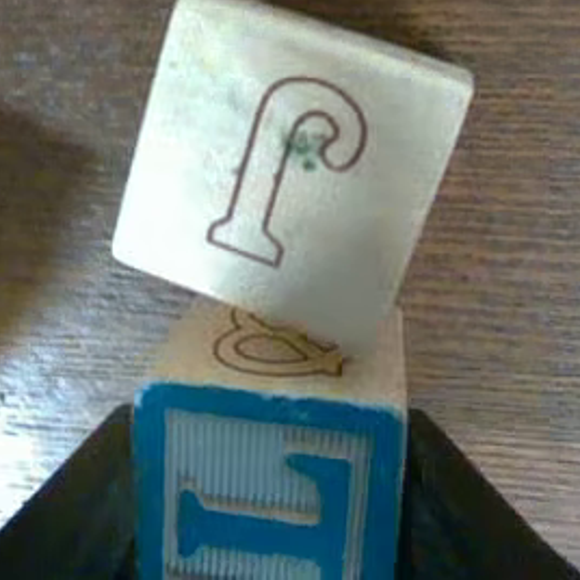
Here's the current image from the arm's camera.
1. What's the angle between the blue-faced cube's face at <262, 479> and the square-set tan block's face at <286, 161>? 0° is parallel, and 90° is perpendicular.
7°.
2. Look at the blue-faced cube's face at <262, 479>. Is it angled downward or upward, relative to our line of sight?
Downward.
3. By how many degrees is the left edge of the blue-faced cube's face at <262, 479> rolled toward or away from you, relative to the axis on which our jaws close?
7° away from me.
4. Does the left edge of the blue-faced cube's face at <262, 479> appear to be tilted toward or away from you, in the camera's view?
Away from me.
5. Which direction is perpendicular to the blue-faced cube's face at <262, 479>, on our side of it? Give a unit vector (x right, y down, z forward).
(-0.10, 0.32, -0.94)
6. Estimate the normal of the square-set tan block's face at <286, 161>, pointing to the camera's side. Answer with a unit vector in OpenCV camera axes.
(-0.21, 0.36, -0.91)
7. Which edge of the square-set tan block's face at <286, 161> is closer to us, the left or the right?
The right edge.
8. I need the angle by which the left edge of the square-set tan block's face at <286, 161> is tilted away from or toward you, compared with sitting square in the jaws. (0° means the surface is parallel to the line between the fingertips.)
14° away from me.
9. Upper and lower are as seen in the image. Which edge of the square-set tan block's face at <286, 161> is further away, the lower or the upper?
The lower edge.
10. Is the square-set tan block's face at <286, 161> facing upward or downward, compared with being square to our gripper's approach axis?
Upward.
